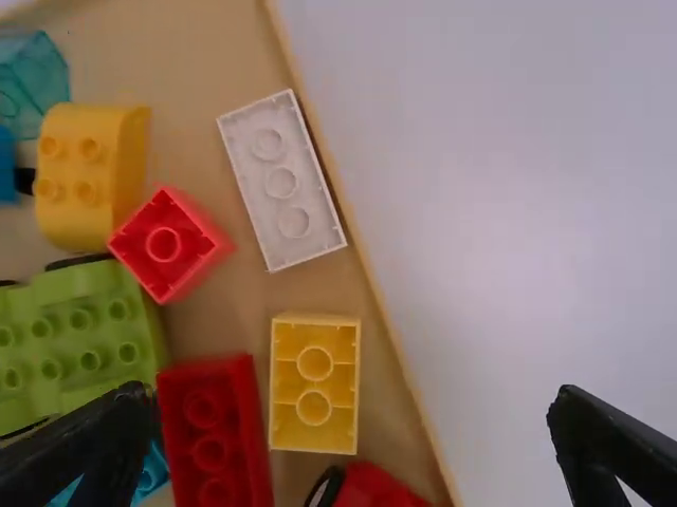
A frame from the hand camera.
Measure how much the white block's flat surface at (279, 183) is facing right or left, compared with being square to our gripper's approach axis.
5° left
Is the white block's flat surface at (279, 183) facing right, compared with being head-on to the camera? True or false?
False
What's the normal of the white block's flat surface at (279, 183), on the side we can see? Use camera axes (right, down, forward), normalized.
(-0.10, 0.00, -0.99)
